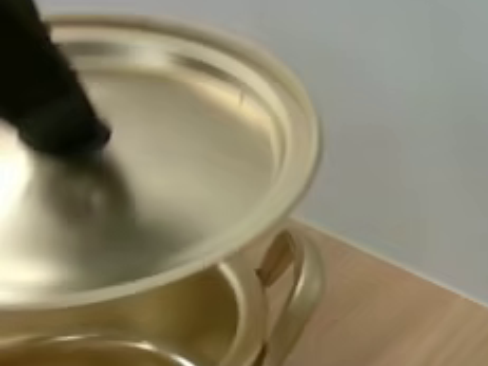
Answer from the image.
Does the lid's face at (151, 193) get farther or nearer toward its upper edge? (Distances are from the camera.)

farther

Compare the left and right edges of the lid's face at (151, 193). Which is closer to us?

right

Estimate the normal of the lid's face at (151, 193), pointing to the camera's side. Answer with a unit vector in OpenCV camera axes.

[-0.14, -0.72, -0.68]

